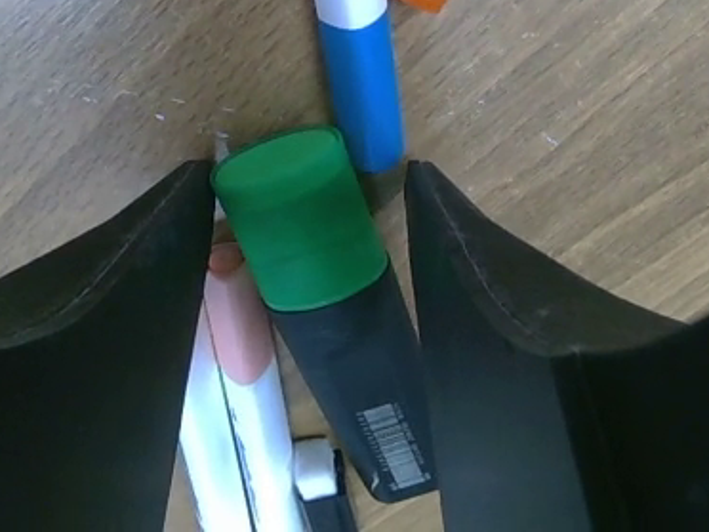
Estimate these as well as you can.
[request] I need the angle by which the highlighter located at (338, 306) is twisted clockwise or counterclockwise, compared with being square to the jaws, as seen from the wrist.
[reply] Counterclockwise by 21°.
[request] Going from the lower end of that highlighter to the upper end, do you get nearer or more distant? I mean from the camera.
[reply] Nearer.
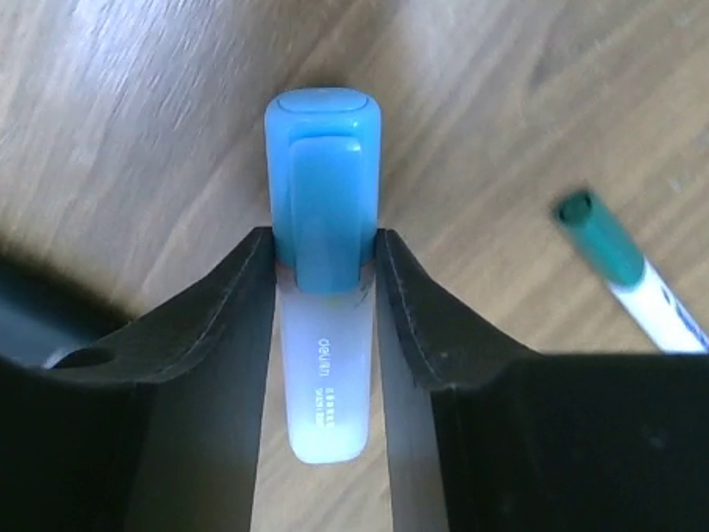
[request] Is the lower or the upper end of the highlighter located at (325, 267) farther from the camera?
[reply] Lower.
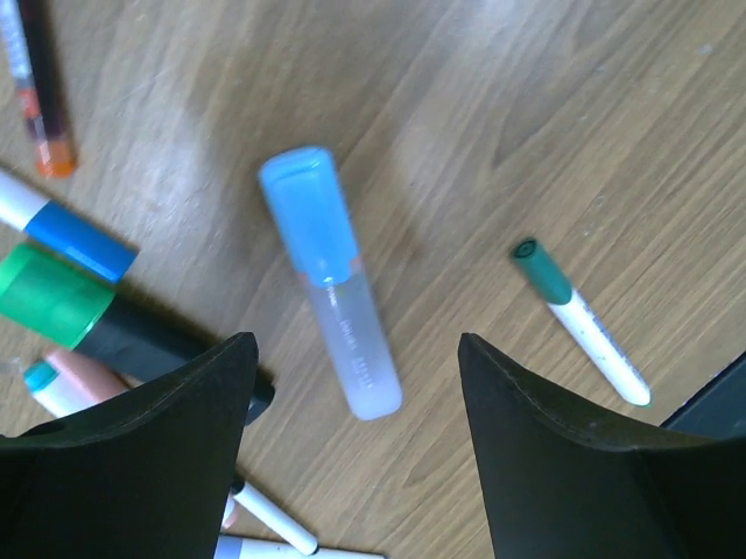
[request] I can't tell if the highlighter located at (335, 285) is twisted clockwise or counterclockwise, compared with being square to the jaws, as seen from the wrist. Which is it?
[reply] Counterclockwise.
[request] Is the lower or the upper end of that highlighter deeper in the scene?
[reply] Lower.
